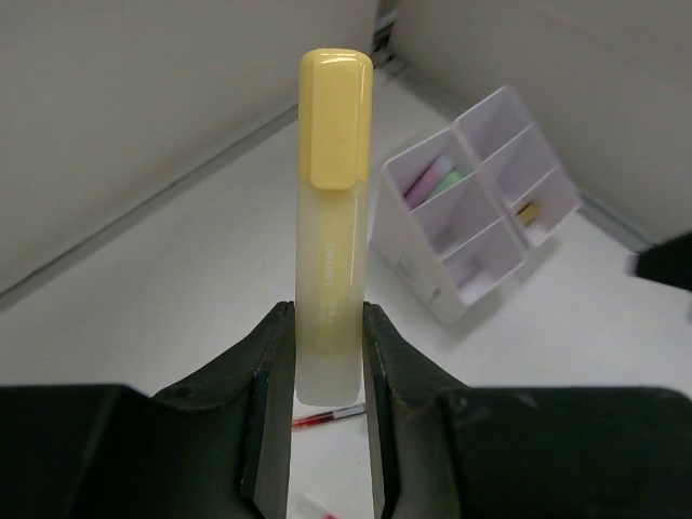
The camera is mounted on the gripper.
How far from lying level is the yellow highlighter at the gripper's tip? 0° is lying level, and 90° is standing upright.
37°.
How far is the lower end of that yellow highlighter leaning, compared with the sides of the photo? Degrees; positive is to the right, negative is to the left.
-2
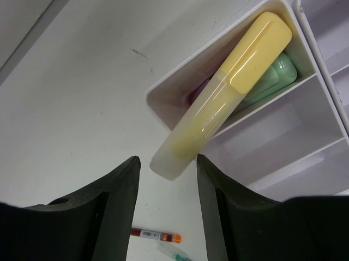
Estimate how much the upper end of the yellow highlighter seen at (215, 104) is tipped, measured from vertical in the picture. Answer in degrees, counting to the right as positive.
39
